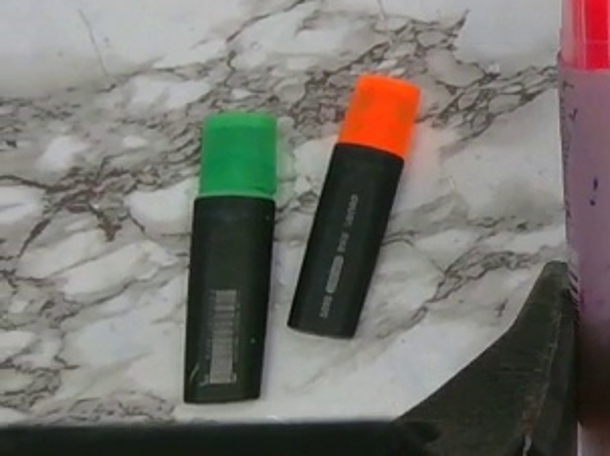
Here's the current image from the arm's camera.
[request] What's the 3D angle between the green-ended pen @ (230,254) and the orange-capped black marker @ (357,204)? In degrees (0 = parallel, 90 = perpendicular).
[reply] 15 degrees.
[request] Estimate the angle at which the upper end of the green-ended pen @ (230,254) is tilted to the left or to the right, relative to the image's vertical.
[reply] 4 degrees right.
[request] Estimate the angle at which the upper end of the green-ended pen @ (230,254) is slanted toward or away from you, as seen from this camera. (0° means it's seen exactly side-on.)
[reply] 13 degrees away.
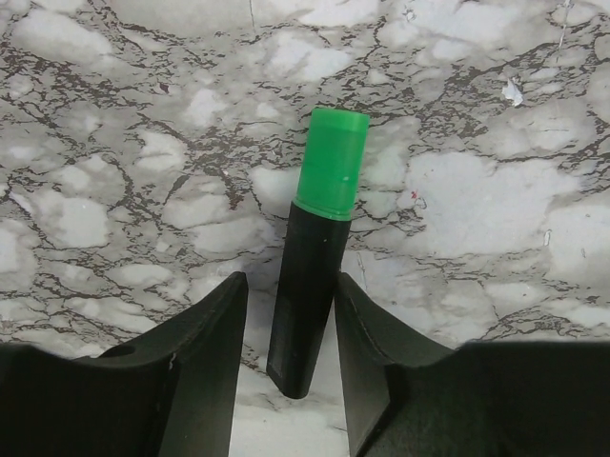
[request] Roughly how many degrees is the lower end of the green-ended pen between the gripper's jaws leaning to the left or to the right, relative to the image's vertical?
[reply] 12 degrees left.
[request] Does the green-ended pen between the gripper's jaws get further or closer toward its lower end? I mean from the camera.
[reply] Further.
